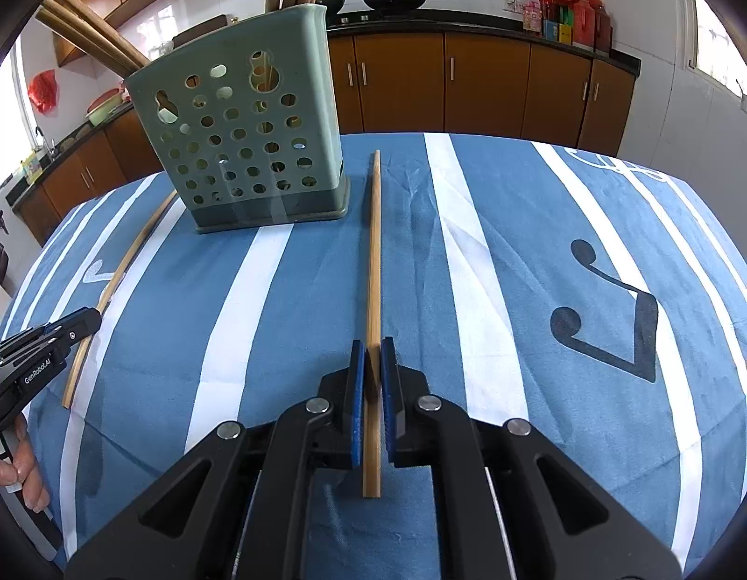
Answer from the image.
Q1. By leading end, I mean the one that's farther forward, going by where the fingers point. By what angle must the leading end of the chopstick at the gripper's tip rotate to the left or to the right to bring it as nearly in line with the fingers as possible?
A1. turn it 1° to the left

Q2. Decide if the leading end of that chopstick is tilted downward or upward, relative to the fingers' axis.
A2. upward

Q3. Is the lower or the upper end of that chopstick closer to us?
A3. the lower end

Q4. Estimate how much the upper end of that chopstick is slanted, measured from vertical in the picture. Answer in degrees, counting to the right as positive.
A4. 1

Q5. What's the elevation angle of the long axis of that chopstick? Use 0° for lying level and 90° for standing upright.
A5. 0°

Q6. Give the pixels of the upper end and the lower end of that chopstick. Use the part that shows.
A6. (x=376, y=149) and (x=370, y=497)

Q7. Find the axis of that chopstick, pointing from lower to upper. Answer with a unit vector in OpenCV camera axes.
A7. x=0.01, y=-0.80, z=0.60

